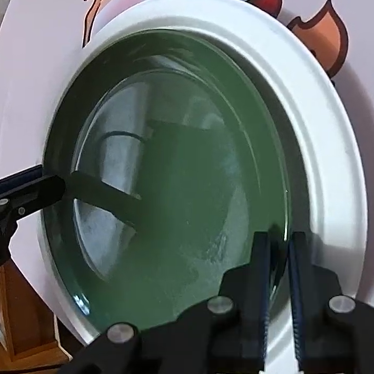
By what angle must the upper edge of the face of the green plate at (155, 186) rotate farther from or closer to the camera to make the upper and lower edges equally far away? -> turn it farther from the camera by 3 degrees
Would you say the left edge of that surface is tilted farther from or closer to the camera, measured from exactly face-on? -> farther
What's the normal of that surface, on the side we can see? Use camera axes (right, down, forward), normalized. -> [-0.59, 0.04, -0.80]
